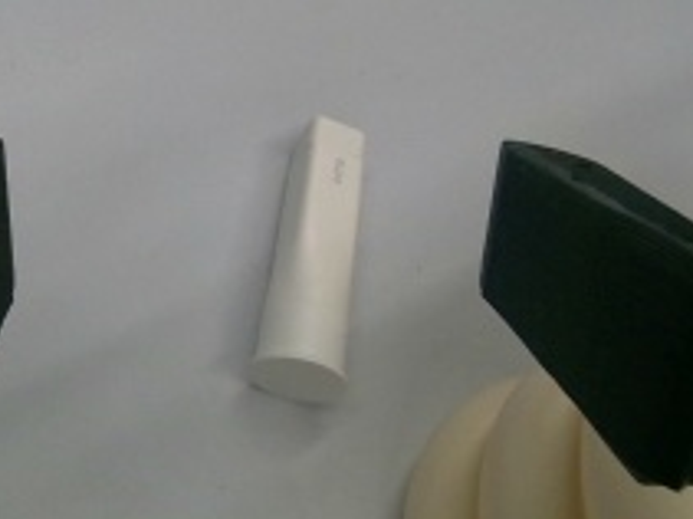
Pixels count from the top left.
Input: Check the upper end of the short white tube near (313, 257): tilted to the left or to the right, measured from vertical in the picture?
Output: to the right
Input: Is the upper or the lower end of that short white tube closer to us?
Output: the lower end
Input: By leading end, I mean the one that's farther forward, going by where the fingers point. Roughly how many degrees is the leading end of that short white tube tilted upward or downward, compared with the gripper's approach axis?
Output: 33 degrees upward
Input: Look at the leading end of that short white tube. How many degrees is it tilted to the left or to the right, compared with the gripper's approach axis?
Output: 15 degrees to the right
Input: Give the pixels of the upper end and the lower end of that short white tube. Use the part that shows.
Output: (332, 120) and (292, 398)
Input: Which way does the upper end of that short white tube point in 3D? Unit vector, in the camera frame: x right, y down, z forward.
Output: (0.10, -0.82, 0.56)
